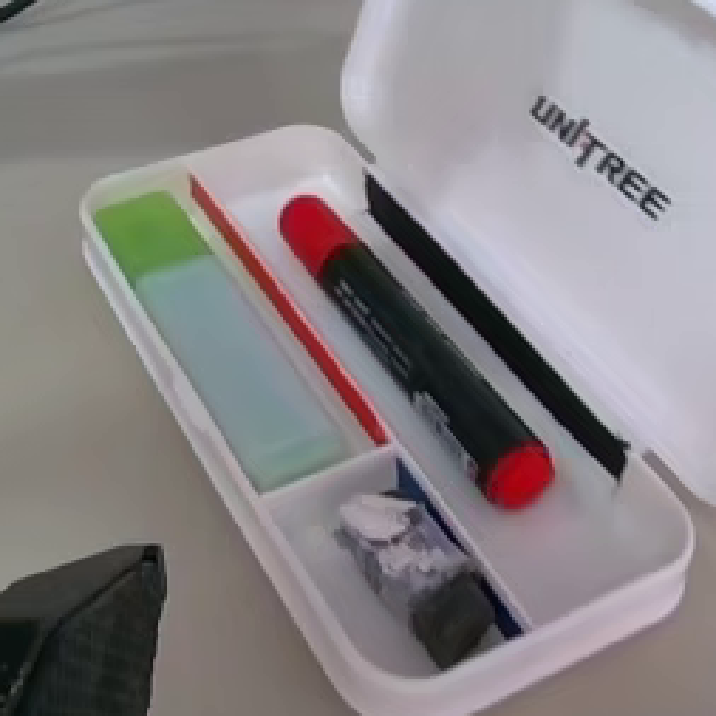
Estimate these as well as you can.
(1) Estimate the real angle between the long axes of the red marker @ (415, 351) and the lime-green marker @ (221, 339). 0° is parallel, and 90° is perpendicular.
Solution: 4 degrees
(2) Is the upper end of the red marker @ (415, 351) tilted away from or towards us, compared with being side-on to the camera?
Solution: Away
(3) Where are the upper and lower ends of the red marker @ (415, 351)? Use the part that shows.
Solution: (289, 202) and (538, 496)
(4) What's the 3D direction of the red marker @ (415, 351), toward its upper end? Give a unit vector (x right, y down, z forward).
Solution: (-0.47, -0.59, 0.65)
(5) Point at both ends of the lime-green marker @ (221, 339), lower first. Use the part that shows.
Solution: (312, 478) and (127, 193)
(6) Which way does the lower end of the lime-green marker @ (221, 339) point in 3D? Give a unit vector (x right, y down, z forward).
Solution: (0.48, 0.64, -0.60)
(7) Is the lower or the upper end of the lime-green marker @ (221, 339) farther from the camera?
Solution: Upper
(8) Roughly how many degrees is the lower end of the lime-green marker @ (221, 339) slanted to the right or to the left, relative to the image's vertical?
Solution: Right by 33 degrees
